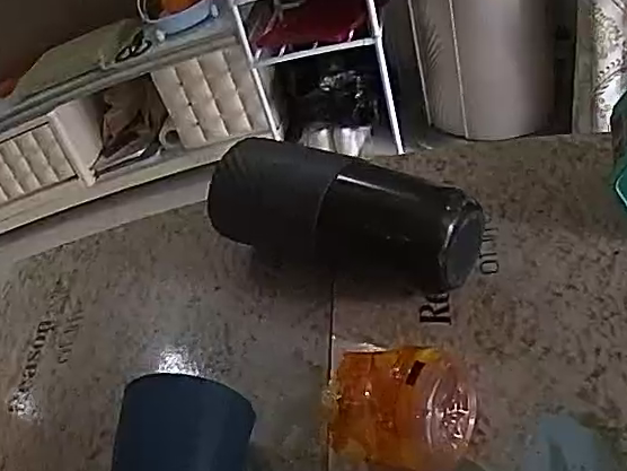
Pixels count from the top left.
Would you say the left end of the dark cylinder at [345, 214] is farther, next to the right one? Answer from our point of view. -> Yes.
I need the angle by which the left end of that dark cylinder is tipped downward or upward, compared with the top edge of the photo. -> 12° up.
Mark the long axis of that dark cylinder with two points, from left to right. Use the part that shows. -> [209, 189] and [480, 247]
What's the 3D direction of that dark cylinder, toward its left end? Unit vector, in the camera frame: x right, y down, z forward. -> (-0.85, -0.21, 0.49)
